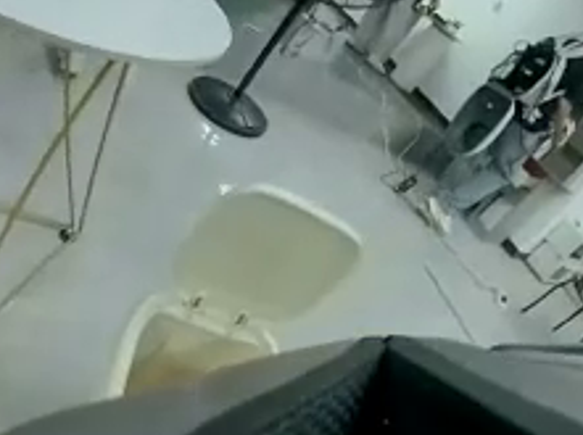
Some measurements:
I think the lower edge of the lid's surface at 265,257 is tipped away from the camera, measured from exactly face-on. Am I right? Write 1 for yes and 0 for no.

1

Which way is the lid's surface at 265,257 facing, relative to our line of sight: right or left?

left

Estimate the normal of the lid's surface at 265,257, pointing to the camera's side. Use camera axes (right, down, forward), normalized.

(-0.11, 0.69, -0.72)

